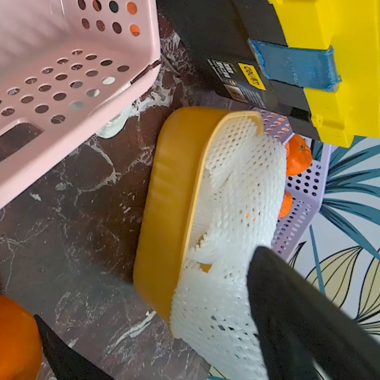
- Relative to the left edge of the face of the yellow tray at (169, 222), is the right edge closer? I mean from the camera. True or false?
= True.
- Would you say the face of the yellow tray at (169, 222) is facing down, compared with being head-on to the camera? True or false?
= True.
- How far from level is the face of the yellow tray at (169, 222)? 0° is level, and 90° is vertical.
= 78 degrees.
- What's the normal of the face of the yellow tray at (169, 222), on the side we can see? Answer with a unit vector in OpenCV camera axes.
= (-0.64, 0.10, -0.76)
